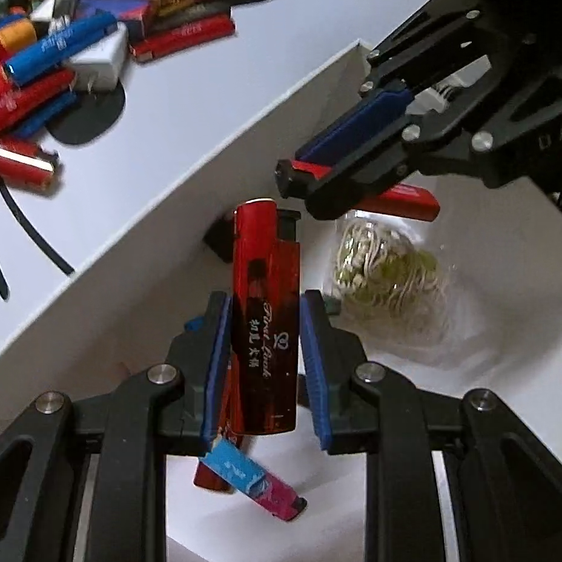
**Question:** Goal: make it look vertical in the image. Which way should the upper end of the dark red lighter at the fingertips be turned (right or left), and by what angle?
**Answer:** Turn it right by 3 degrees

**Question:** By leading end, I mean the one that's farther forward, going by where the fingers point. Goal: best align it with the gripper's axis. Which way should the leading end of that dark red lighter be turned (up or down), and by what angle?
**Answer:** Turn it down by 62 degrees

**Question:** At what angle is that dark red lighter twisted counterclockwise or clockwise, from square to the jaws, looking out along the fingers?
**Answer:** Counterclockwise by 3 degrees

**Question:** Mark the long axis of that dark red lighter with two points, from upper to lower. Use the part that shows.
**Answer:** (260, 198) and (271, 434)

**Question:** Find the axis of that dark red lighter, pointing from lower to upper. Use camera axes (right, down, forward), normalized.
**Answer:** [-0.05, -1.00, 0.02]

